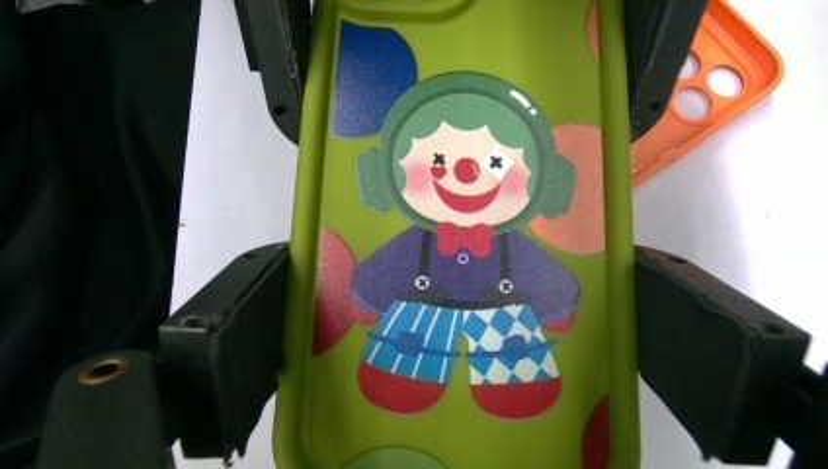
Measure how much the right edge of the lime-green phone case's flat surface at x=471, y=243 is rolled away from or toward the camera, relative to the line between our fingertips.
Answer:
2 degrees toward
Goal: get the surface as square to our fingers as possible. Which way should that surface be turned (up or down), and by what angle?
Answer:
turn it 26 degrees down
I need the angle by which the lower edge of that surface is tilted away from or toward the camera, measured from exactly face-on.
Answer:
7 degrees toward
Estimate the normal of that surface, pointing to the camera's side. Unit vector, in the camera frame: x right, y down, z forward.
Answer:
[-0.02, -0.15, -0.99]
